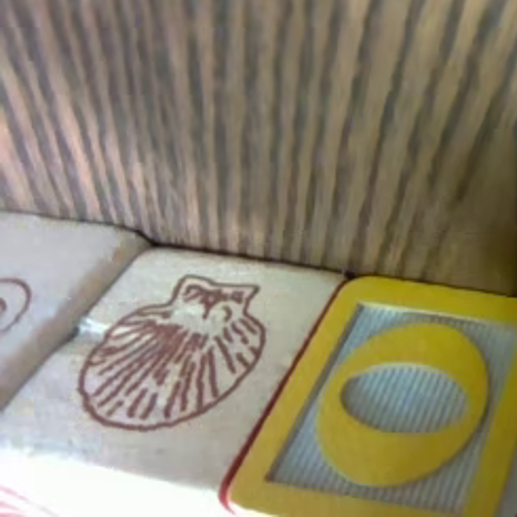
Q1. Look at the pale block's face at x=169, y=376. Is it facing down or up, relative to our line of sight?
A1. Up

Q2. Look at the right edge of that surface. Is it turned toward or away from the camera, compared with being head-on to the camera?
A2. Toward

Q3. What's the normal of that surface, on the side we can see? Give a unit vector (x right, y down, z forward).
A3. [-0.41, -0.56, -0.72]

